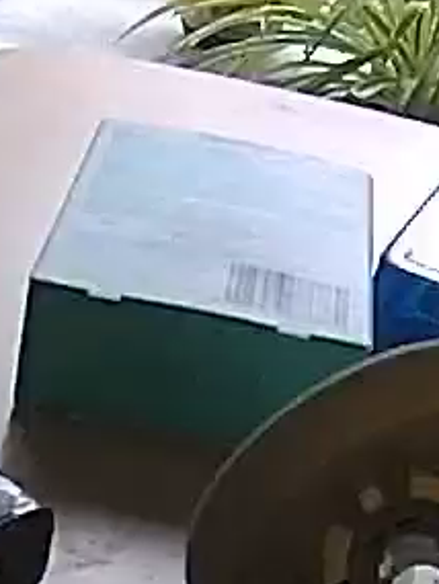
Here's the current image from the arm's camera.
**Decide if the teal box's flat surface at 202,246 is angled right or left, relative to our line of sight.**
Right.

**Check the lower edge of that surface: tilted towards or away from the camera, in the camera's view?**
Towards the camera.

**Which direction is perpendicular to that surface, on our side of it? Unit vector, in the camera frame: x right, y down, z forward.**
[0.18, -0.87, -0.45]

